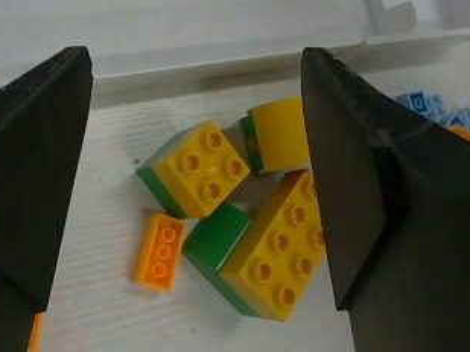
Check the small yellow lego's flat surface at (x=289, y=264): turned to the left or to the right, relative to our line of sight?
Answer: right
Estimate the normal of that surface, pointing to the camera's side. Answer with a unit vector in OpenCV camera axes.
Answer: x=0.45, y=-0.13, z=-0.89
